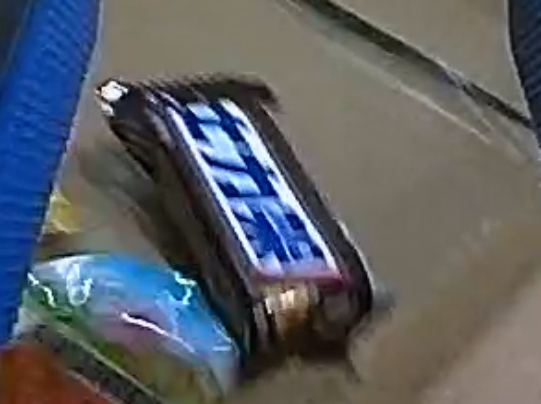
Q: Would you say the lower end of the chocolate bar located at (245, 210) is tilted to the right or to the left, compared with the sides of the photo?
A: Right
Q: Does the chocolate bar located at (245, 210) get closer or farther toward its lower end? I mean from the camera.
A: Closer
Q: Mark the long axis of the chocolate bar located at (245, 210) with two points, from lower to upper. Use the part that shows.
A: (334, 359) and (159, 56)
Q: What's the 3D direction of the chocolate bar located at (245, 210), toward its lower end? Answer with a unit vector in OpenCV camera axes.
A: [0.41, 0.71, -0.57]
